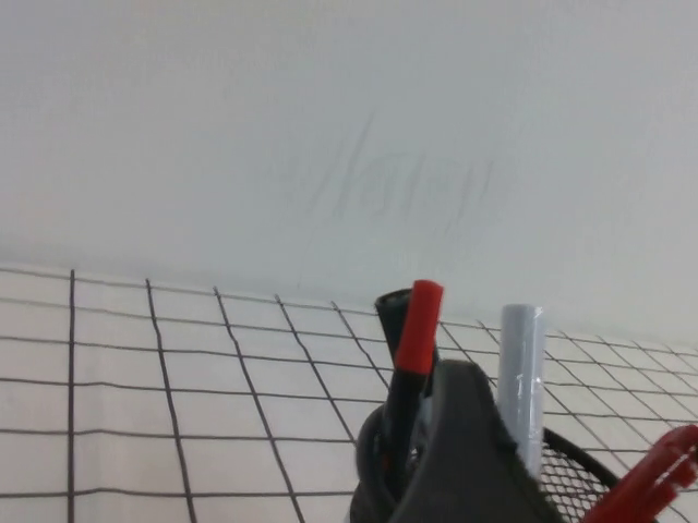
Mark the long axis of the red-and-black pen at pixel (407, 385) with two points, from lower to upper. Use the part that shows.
(385, 497) and (429, 280)
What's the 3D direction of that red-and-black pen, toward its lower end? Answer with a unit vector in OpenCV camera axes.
(-0.20, 0.98, -0.06)
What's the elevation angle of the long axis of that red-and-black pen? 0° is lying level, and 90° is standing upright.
67 deg
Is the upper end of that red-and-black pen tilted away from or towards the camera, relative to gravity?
away
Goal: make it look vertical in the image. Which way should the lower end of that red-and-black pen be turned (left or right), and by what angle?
turn it right by 11 deg
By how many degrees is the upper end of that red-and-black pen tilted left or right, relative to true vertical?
left by 10 deg
